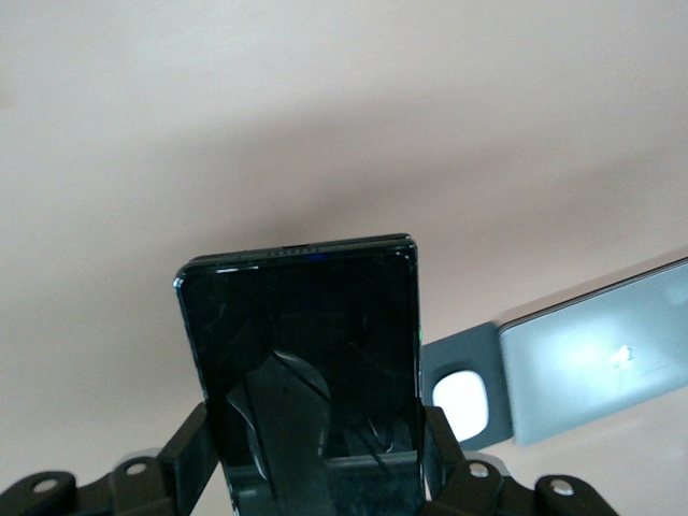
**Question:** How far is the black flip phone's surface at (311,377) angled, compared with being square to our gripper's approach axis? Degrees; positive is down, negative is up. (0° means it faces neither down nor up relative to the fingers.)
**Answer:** 12

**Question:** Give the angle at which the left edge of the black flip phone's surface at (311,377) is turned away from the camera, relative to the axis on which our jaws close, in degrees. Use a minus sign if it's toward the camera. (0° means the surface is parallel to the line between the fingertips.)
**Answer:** 0

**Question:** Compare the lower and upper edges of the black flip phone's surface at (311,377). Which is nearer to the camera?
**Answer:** the upper edge

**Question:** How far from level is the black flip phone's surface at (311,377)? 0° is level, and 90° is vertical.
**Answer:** 13°

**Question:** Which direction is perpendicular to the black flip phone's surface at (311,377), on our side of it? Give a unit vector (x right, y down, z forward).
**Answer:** (-0.01, 0.28, -0.96)

